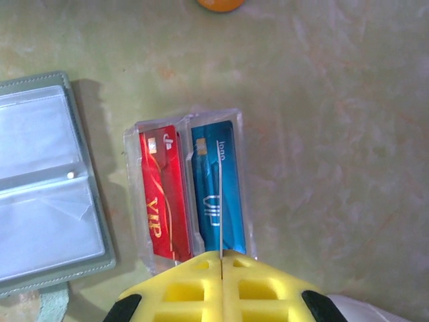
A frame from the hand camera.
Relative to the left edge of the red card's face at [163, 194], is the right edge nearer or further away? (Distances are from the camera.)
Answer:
nearer
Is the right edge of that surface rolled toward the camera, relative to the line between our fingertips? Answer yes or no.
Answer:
yes
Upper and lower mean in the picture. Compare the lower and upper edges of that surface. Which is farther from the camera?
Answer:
the lower edge
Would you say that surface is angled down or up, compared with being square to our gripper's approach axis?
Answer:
up
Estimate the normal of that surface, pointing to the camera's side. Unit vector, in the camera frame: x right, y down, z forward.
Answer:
(-0.63, 0.08, -0.78)
